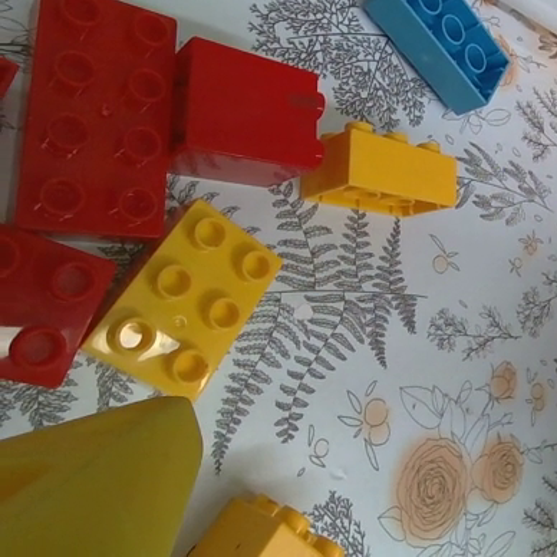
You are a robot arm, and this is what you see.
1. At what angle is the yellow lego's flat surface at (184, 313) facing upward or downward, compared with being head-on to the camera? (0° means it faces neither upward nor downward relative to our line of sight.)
2° up
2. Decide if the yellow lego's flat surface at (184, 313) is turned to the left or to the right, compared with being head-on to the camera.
right
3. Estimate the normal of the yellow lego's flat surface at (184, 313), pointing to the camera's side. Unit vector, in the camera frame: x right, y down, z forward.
(0.43, -0.08, -0.90)
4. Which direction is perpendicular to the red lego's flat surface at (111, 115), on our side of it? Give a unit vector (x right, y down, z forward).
(0.43, -0.06, -0.90)
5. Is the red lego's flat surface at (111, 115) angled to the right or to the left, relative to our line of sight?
right
